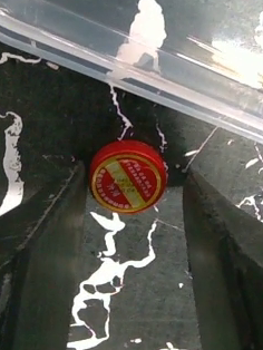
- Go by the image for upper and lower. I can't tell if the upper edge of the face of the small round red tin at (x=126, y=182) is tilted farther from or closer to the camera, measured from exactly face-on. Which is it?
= Closer.
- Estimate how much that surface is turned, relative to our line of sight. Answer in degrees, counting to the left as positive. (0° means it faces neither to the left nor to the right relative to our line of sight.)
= 0
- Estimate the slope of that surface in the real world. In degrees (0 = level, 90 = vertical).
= 4°.
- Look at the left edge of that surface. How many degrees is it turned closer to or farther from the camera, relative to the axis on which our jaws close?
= 2° closer.
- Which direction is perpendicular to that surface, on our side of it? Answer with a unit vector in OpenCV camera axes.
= [0.01, 0.53, -0.85]
